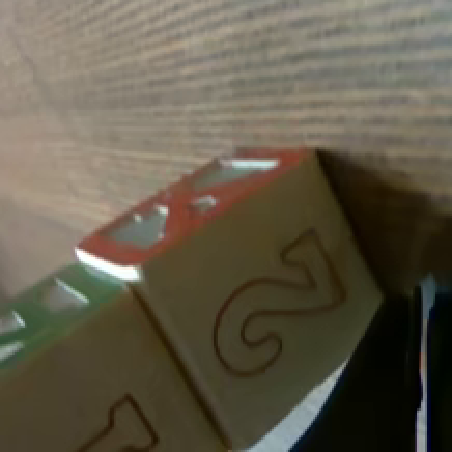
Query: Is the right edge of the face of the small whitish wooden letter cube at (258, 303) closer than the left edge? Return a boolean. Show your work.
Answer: Normal (right, down, forward): (0.43, 0.05, -0.90)
Result: False
